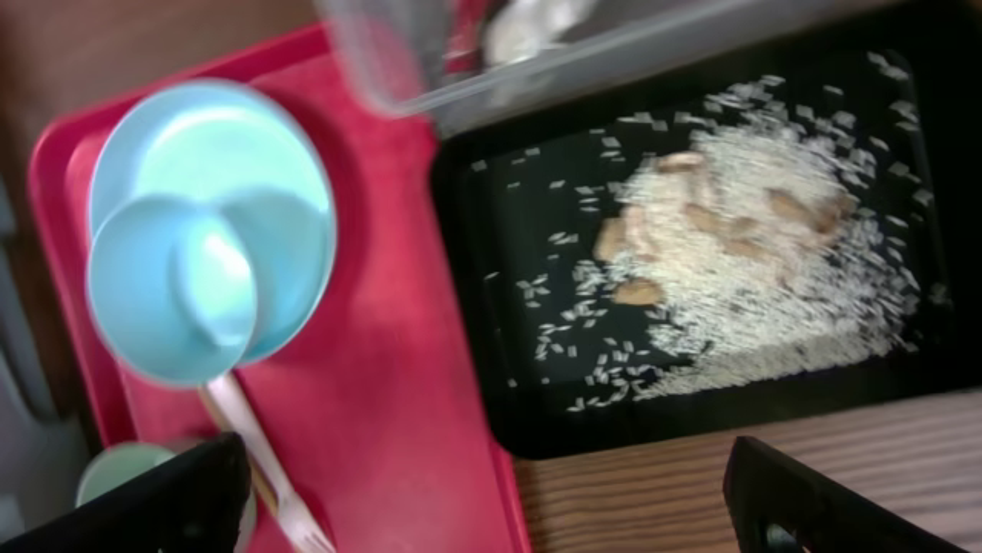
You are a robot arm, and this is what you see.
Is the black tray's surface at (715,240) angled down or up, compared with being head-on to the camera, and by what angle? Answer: 2 degrees down
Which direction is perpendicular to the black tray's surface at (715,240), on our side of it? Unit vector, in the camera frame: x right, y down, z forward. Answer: [-0.18, 0.11, -0.98]
